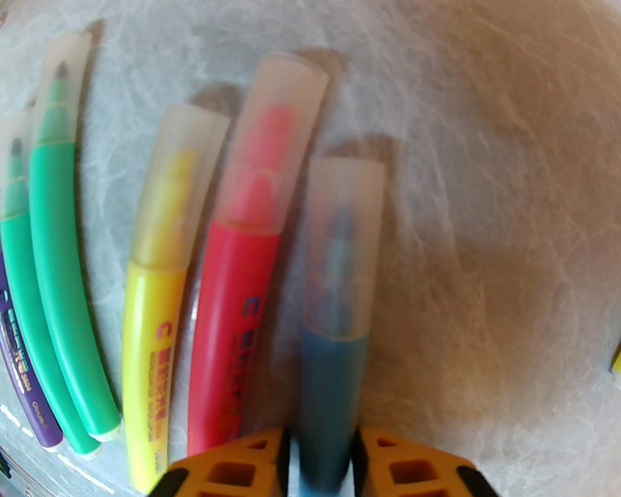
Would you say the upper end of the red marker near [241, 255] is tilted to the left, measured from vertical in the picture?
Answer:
no
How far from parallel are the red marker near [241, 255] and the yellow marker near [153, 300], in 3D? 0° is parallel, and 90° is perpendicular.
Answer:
2°
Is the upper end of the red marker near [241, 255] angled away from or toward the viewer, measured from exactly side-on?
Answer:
toward
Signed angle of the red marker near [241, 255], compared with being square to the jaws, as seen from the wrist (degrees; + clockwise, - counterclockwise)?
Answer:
16
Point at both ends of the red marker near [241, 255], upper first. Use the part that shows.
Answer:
[299, 57] and [206, 458]
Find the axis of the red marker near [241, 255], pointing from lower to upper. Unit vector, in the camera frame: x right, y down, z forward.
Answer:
x=0.26, y=-0.96, z=-0.10
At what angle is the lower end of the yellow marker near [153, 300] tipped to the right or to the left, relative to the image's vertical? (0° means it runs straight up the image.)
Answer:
7° left
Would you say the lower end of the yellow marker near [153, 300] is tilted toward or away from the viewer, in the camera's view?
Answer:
away
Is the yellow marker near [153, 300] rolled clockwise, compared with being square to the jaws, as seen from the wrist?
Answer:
yes
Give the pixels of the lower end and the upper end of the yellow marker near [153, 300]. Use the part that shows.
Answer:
[150, 493] and [198, 107]
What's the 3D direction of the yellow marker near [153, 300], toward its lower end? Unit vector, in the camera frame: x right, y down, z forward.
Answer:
x=-0.28, y=0.95, z=0.13
